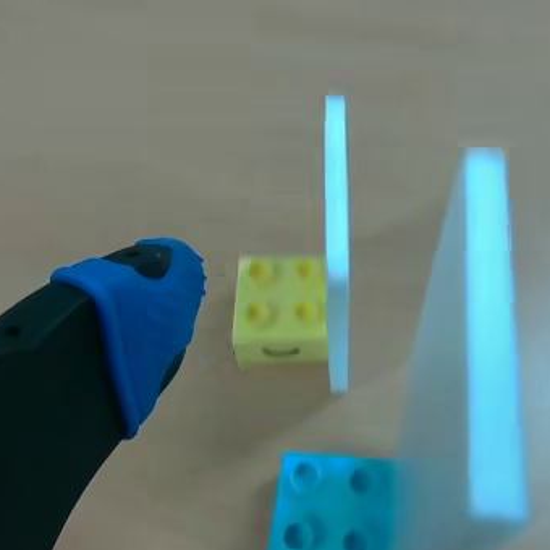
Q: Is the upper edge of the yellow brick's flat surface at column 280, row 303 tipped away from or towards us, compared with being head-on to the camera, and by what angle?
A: away by 22 degrees
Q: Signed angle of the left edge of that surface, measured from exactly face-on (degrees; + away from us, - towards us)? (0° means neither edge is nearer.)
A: -2
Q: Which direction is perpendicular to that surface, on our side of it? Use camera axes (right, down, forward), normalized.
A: x=0.03, y=-0.42, z=-0.91
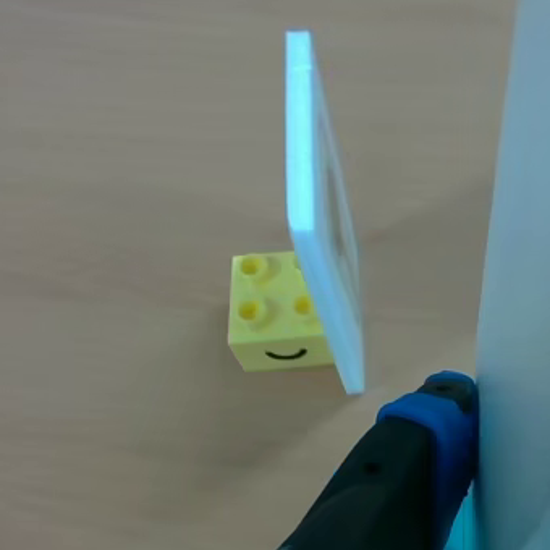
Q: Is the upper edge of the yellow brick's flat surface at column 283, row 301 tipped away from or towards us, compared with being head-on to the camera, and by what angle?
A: away by 27 degrees
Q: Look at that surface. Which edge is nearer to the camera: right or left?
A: right
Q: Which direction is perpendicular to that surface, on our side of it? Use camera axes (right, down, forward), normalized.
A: x=-0.14, y=-0.49, z=-0.86
